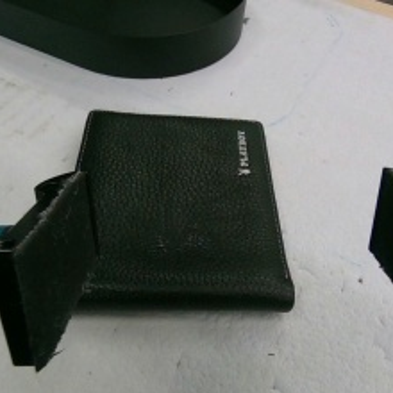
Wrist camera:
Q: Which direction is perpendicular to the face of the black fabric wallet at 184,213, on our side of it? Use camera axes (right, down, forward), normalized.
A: x=0.06, y=-0.63, z=-0.78
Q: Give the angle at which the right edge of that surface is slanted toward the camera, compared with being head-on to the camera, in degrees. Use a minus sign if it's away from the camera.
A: -2
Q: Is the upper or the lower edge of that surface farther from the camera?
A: upper
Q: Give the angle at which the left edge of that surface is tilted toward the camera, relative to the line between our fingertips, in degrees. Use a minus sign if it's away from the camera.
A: 4
